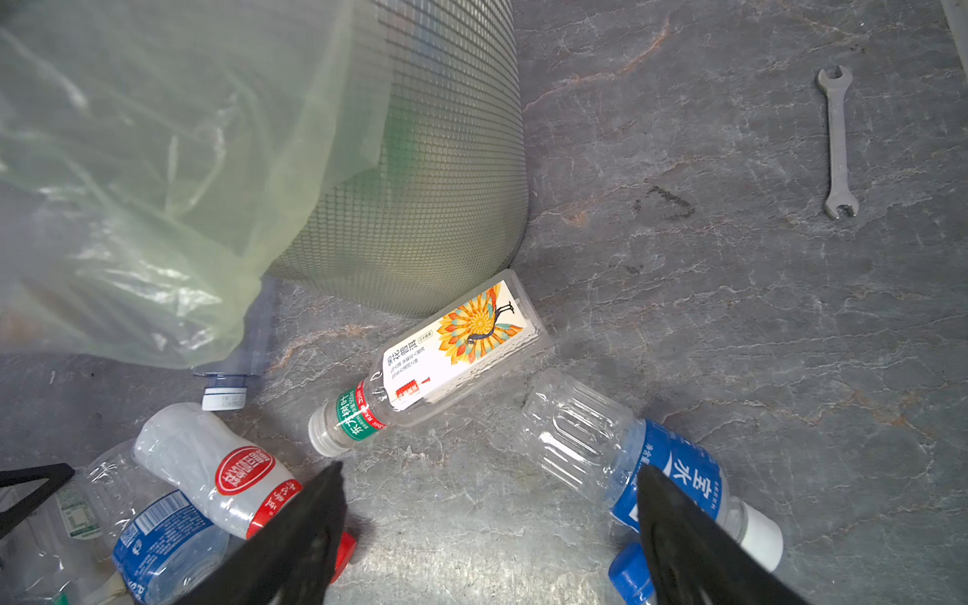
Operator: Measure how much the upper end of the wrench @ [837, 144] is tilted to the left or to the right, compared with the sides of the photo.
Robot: 2° to the left
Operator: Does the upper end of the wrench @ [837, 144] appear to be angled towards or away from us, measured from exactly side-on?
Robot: away from us
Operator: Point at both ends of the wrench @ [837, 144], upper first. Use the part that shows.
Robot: [835, 64] and [839, 218]
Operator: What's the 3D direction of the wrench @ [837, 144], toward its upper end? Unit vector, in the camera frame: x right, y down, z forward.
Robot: (0.22, -0.96, 0.20)
